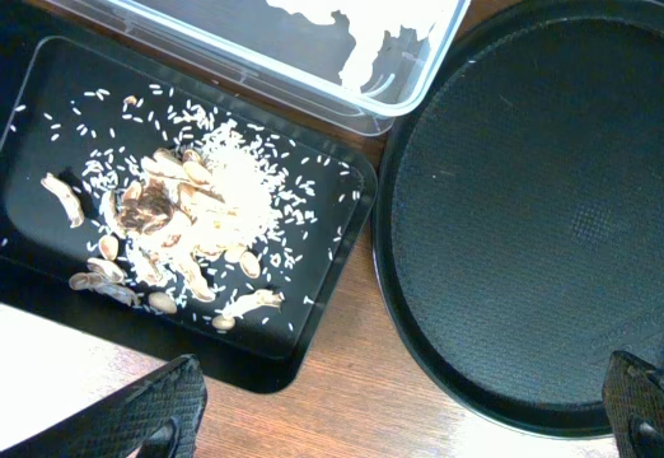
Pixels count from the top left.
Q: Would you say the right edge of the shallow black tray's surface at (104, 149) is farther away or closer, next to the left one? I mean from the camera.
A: closer
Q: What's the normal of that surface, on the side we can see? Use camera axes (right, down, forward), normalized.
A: [-0.08, 0.10, -0.99]
